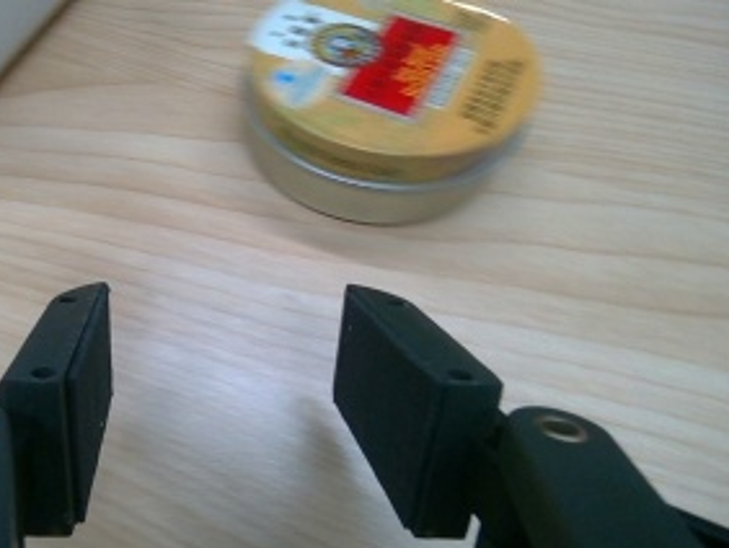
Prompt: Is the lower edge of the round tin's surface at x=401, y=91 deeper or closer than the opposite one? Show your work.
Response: Normal (right, down, forward): (0.22, -0.55, -0.81)
Result: closer

